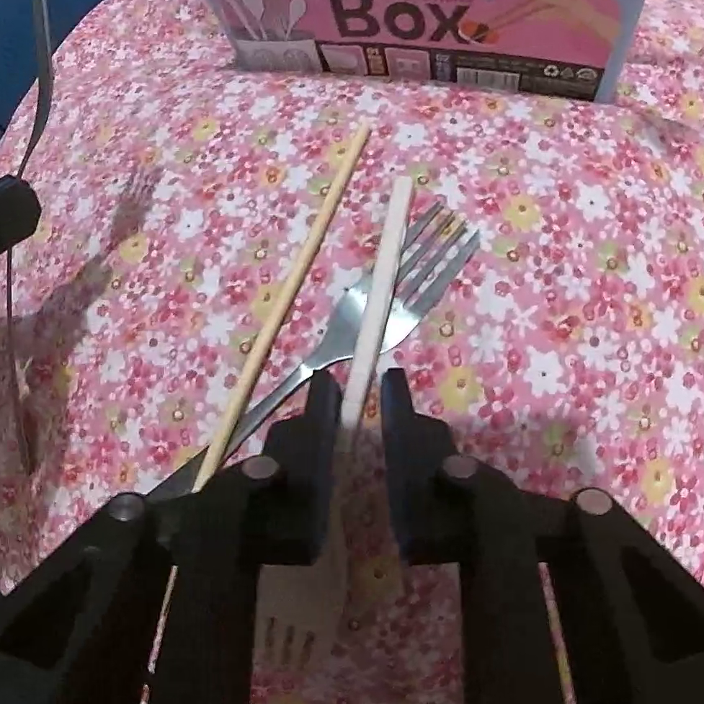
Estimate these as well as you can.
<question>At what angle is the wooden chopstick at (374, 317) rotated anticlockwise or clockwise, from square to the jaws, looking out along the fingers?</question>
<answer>Clockwise by 16°</answer>
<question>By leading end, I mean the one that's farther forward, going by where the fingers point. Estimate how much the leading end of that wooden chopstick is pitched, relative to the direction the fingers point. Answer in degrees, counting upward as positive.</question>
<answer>58</answer>
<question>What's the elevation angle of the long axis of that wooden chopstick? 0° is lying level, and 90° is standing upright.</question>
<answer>4°</answer>
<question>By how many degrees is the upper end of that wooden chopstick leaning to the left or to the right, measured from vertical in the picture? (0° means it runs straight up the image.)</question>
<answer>Right by 13°</answer>
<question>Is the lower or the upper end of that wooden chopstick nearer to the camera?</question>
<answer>Lower</answer>
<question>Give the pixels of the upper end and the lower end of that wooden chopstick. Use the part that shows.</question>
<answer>(406, 177) and (341, 456)</answer>
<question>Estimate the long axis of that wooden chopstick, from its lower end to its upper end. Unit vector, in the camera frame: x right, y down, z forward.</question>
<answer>x=0.24, y=-0.96, z=0.12</answer>
